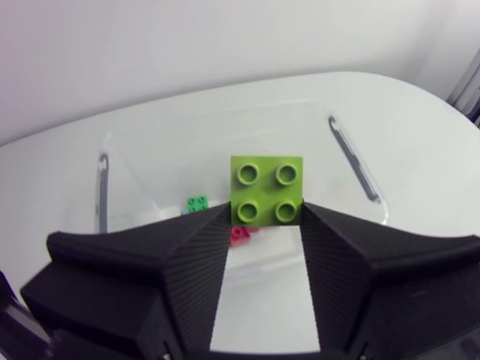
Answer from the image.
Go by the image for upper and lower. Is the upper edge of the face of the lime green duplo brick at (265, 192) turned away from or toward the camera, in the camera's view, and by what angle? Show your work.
Normal (right, down, forward): [-0.07, 0.10, -0.99]
Result: Toward by 9°

